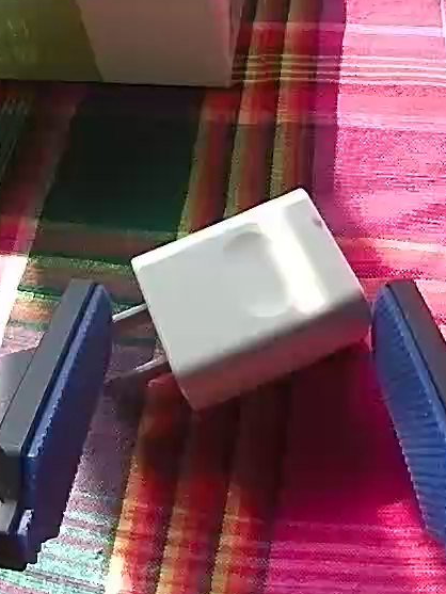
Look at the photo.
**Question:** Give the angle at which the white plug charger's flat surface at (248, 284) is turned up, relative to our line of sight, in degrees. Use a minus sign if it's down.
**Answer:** 25

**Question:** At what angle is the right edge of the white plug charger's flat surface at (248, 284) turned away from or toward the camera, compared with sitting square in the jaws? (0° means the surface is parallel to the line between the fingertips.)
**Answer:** toward the camera by 7 deg

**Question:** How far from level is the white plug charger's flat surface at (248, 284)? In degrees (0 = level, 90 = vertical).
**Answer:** 2 deg

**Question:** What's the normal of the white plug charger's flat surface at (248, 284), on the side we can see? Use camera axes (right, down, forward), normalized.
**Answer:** x=-0.13, y=-0.41, z=-0.90

